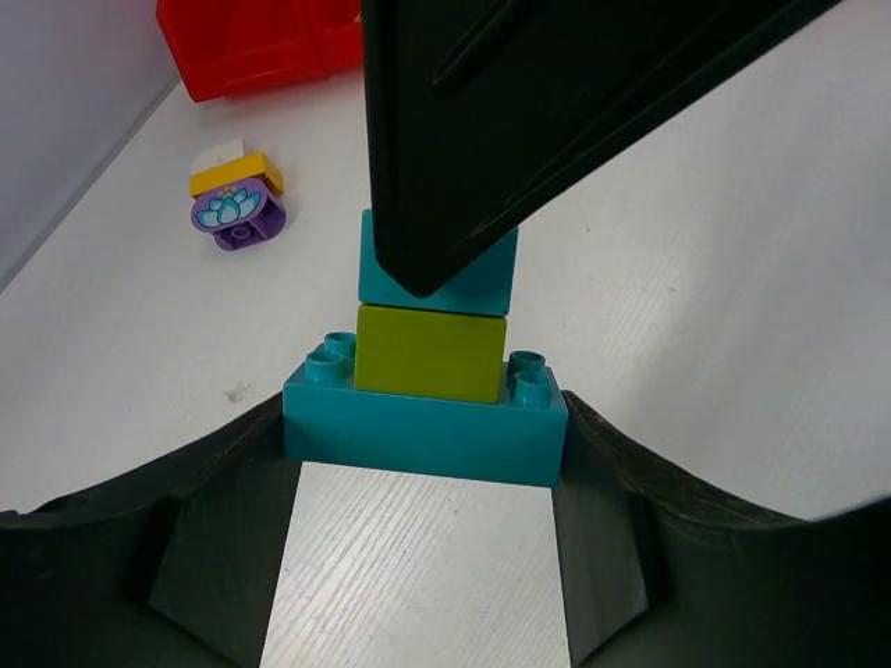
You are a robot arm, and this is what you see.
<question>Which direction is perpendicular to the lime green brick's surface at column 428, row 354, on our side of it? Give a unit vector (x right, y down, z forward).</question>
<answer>(-0.07, 0.29, -0.95)</answer>
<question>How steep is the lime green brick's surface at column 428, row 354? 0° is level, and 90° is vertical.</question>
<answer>37°.</answer>
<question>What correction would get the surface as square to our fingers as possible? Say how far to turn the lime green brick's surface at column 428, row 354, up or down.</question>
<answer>Turn it 33° down.</answer>
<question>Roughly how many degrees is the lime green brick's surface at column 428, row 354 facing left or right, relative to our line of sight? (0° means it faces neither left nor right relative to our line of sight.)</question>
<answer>6° left.</answer>
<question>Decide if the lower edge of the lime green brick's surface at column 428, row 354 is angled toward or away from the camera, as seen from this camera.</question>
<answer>Away.</answer>
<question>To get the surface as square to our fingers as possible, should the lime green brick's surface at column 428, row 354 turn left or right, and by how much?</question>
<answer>Turn it 5° right.</answer>
